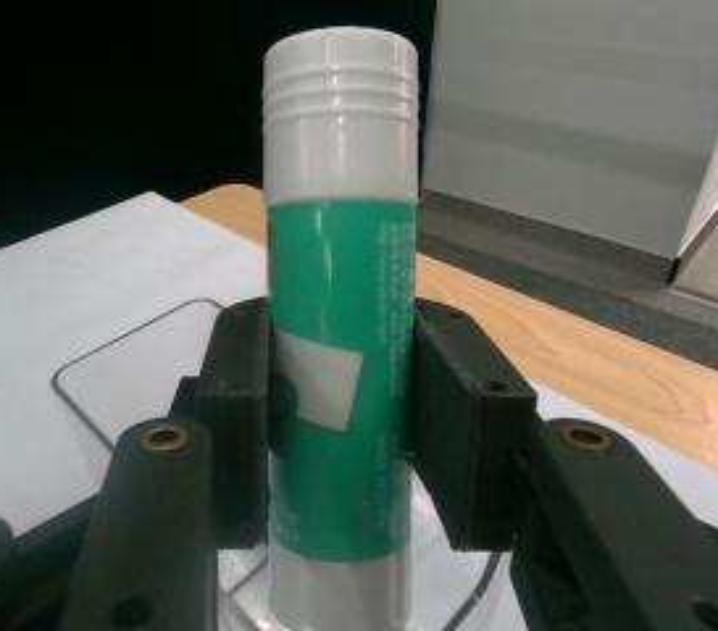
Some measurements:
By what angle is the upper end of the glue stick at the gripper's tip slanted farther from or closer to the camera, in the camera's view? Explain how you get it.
Ends: upper [339, 29]; lower [343, 630]
Axis, lower to upper (right, down, forward): [0.00, -1.00, -0.07]
Result: 6 deg closer to the camera
